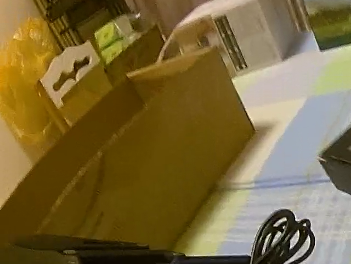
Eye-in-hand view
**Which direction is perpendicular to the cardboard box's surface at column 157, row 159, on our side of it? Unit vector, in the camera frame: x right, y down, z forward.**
(0.62, -0.05, -0.78)

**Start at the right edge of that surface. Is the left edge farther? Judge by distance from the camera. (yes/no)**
No.

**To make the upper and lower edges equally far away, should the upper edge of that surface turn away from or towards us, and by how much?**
Turn it 1° towards us.

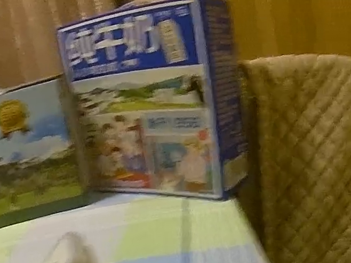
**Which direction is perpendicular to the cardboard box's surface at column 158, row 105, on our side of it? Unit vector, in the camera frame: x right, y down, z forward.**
(-0.46, 0.22, -0.86)

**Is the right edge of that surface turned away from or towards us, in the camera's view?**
Towards.

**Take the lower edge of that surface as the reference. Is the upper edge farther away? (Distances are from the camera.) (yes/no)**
No.

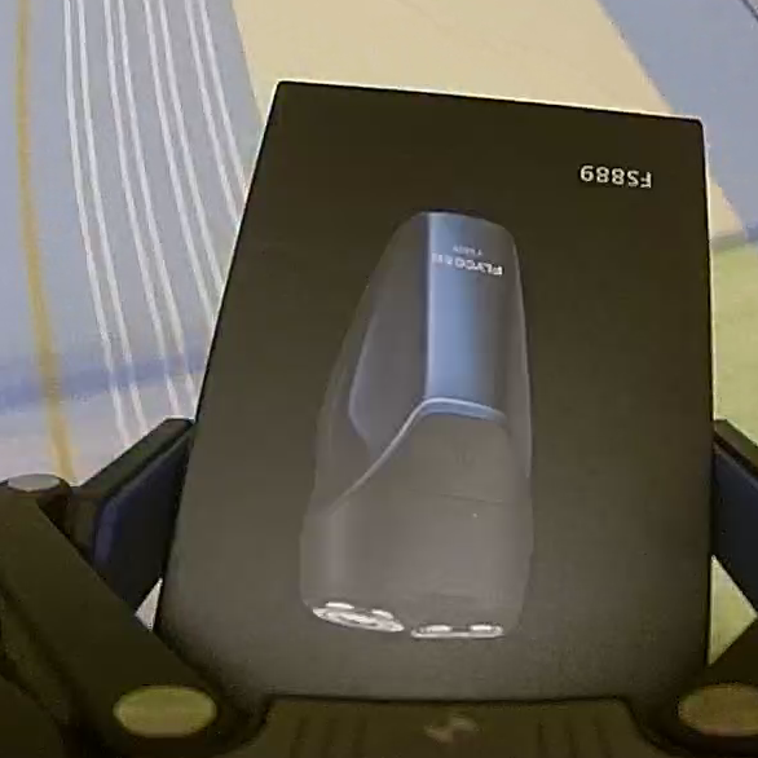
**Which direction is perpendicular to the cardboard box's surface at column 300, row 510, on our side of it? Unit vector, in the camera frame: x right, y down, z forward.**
(-0.04, -0.40, -0.92)

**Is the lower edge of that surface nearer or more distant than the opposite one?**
Nearer.

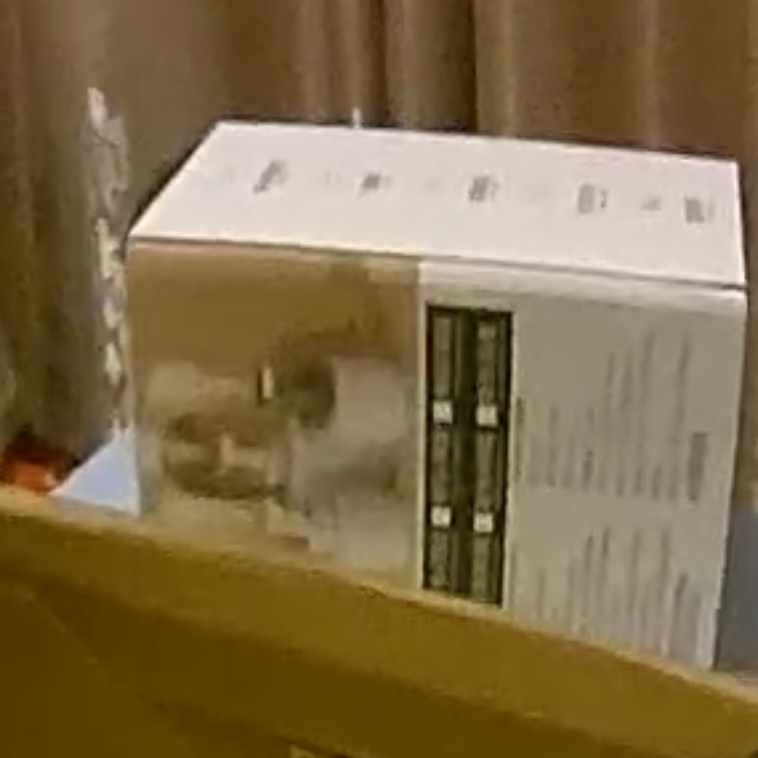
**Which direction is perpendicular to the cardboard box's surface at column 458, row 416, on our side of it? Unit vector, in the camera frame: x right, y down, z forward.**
(-0.14, 0.36, -0.92)

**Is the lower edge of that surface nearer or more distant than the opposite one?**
More distant.

